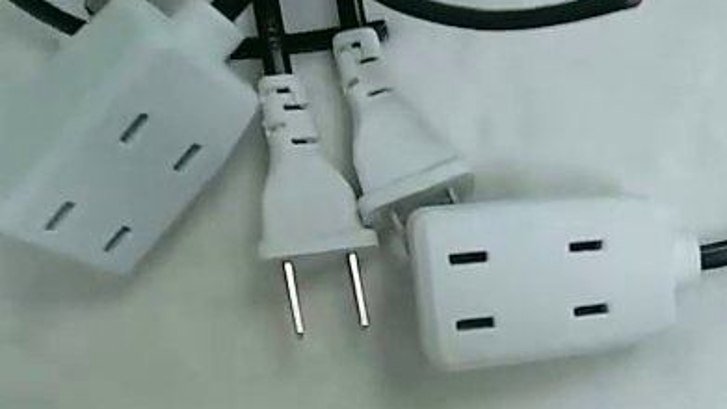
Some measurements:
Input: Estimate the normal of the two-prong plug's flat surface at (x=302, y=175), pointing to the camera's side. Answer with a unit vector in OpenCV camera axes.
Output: (-0.15, -0.22, -0.96)
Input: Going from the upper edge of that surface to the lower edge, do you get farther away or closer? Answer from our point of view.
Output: closer
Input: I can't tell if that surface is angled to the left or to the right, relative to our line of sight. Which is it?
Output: left
